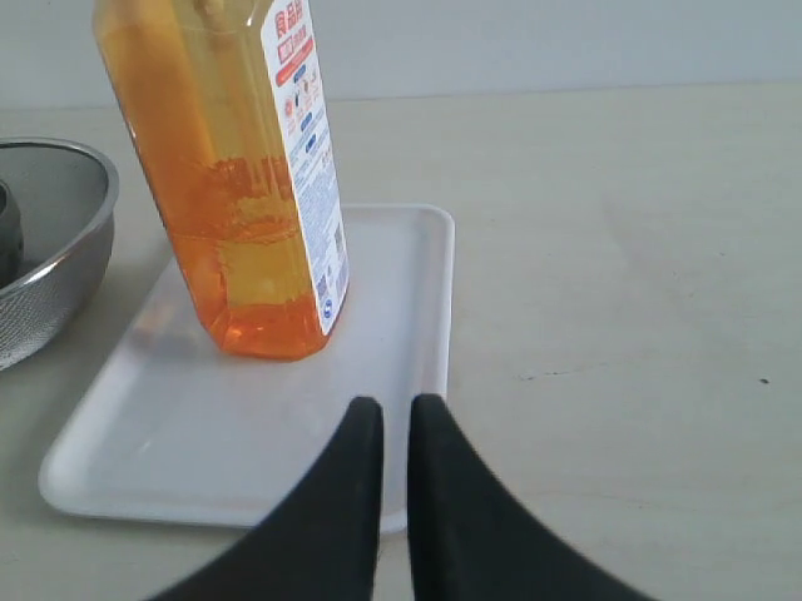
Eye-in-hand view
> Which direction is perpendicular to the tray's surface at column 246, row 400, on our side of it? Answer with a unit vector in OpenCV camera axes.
[-0.06, -0.75, -0.66]
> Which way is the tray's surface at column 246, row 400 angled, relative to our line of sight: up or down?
Up
